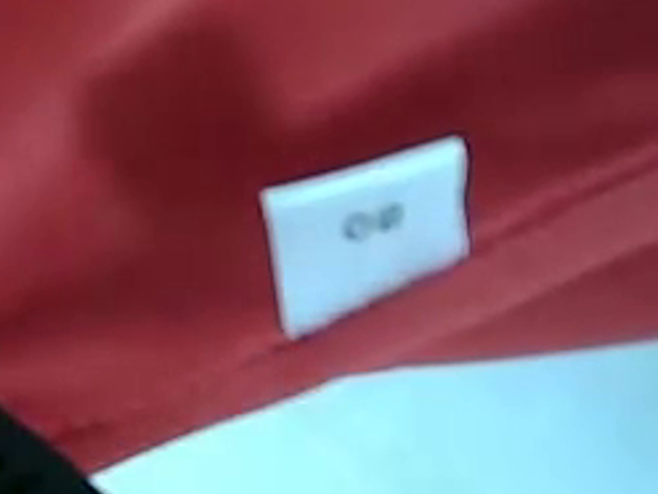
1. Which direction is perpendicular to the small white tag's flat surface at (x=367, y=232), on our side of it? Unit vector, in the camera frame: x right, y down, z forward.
[0.35, 0.37, -0.86]
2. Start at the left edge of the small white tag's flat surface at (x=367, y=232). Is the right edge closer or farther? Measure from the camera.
farther
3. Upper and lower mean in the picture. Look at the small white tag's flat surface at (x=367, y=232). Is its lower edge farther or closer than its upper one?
farther
